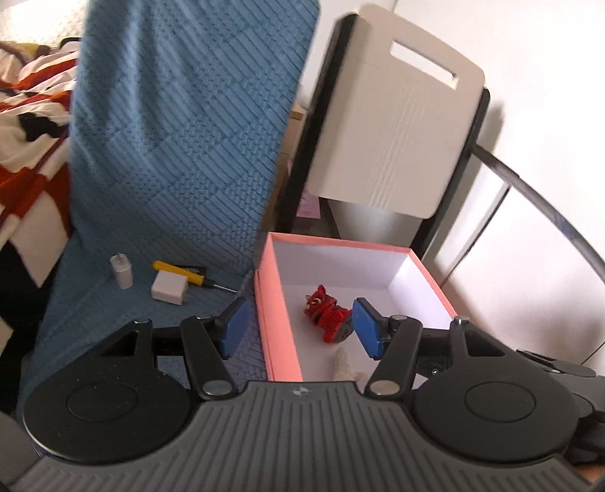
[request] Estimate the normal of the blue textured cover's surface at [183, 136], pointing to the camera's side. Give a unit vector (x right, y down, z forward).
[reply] x=0.15, y=0.49, z=-0.86
